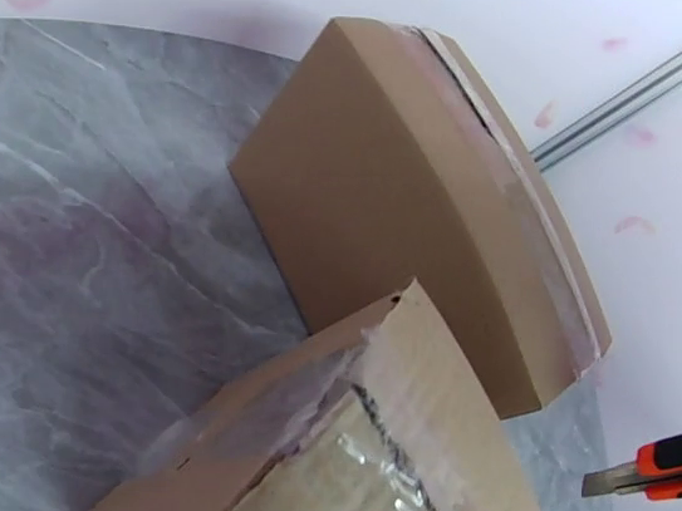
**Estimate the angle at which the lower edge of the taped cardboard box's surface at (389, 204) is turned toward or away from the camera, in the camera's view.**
Away from the camera by 12°

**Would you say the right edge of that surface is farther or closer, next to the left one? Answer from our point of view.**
Closer

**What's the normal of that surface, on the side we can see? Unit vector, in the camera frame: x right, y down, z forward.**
(-0.70, 0.23, -0.67)

